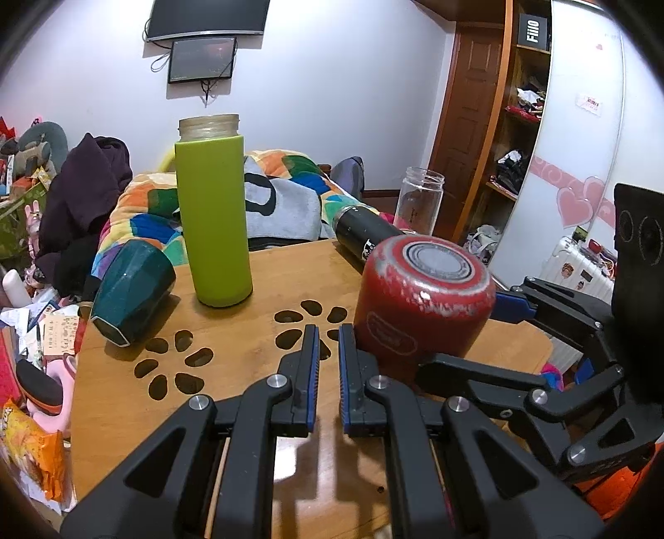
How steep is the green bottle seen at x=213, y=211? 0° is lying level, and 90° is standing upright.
90°
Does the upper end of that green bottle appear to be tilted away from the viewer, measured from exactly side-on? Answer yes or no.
no
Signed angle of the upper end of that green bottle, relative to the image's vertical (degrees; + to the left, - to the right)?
5
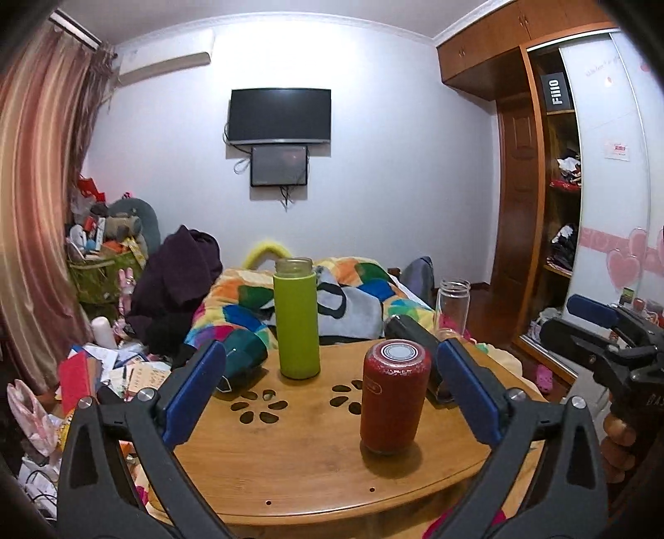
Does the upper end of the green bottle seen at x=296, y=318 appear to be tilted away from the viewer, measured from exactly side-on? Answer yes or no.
no
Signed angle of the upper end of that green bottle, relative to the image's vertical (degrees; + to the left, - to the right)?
5
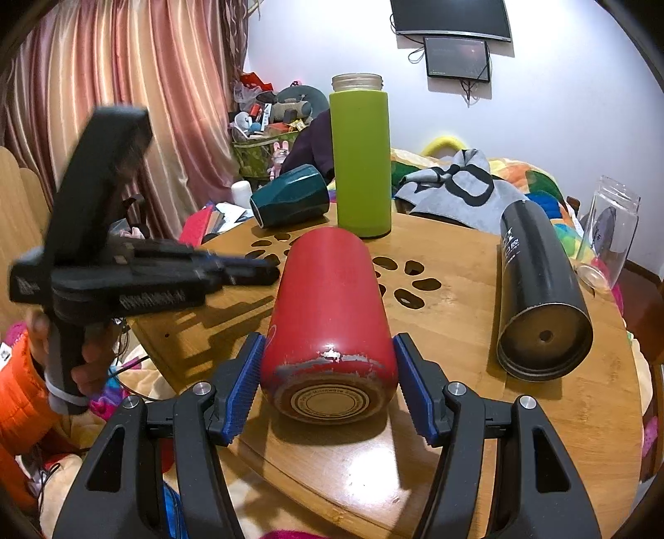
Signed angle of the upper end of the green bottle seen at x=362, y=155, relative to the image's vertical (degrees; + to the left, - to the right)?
3
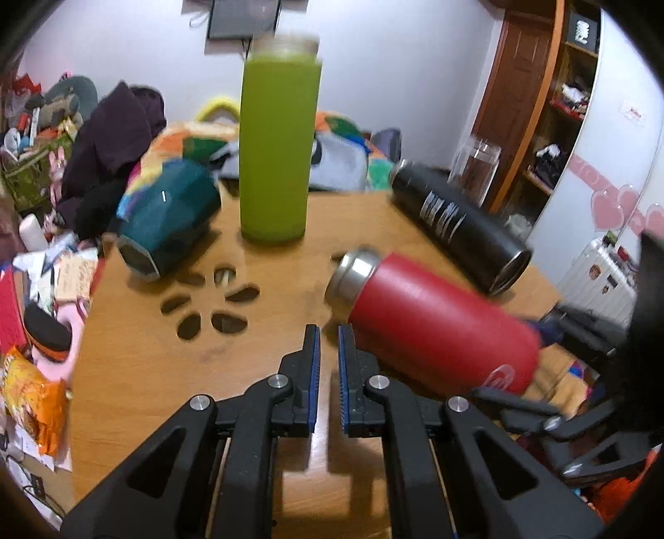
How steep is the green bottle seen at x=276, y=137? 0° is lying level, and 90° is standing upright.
89°
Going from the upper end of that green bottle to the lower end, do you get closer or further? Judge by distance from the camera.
further
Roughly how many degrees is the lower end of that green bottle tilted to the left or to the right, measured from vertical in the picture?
to the left by 2°
